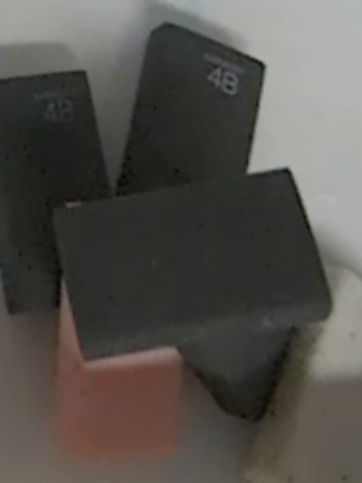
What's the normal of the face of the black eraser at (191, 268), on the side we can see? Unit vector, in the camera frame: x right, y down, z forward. [0.14, -0.25, -0.96]
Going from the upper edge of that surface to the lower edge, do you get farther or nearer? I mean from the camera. nearer
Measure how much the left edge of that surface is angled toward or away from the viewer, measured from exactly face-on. toward by 9 degrees
